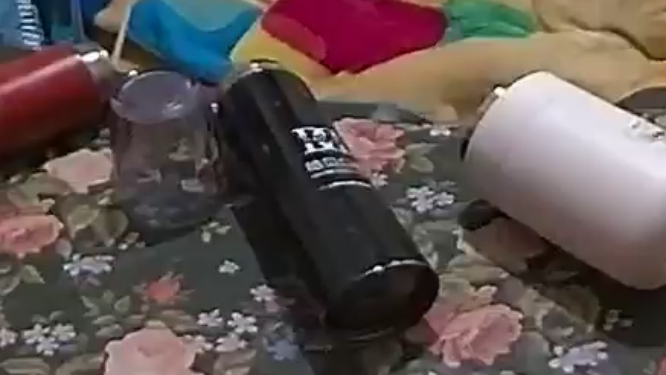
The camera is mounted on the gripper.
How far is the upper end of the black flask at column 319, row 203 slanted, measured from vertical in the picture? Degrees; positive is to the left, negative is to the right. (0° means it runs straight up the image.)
30
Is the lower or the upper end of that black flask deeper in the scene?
The upper end.
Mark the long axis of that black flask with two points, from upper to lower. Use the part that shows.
column 246, row 69 and column 396, row 333
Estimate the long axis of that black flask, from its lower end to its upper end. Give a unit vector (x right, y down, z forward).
(-0.36, -0.64, 0.67)
